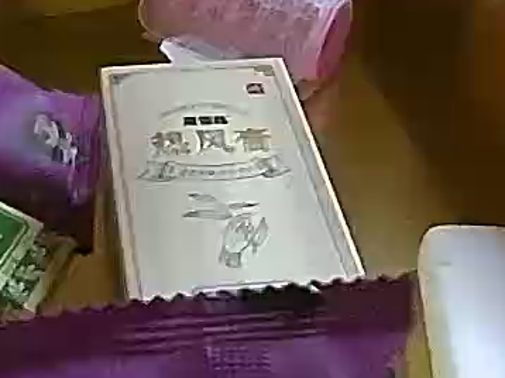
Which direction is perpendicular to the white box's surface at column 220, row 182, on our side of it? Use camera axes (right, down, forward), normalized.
[0.11, -0.71, -0.70]

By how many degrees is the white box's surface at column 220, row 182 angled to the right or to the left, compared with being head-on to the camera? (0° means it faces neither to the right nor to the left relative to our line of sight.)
to the right by 7°

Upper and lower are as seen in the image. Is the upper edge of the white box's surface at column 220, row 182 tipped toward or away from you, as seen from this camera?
away from me

